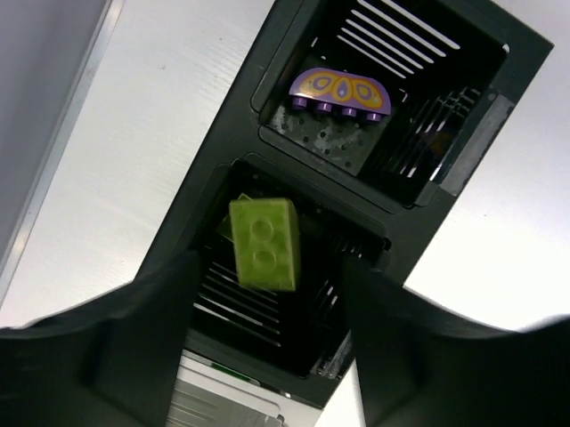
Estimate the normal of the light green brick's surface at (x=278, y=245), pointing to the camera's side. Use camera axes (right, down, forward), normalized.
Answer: [0.05, 0.01, -1.00]
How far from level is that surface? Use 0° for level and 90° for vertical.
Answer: 9 degrees
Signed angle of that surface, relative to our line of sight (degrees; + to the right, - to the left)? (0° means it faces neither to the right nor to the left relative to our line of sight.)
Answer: 2
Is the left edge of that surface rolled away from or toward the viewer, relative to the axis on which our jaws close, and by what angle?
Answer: toward by 2 degrees
